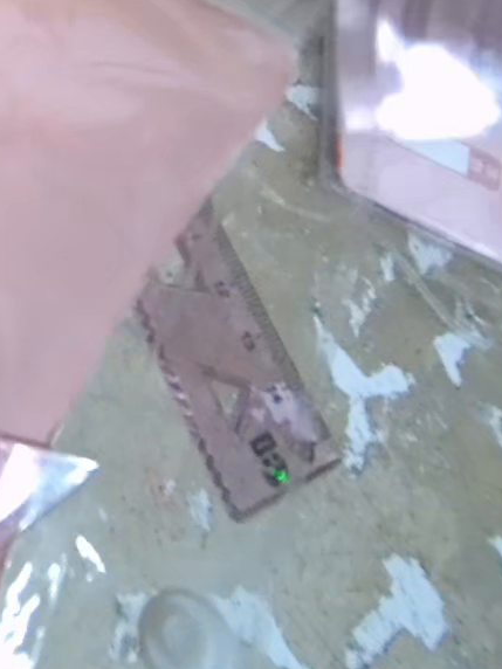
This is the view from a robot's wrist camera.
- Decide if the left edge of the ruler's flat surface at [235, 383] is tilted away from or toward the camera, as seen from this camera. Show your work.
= Normal (right, down, forward): (0.65, -0.17, -0.74)
Result: toward
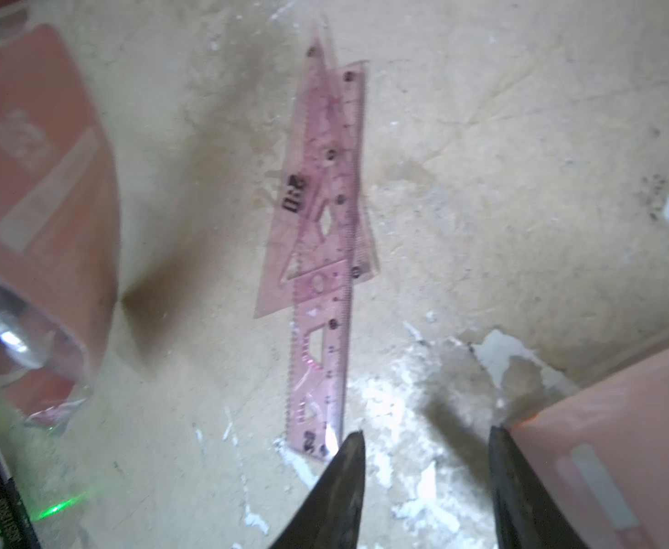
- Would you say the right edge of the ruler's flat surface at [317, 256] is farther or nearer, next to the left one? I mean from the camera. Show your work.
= Normal (right, down, forward): (-0.64, -0.04, -0.77)
Result: nearer
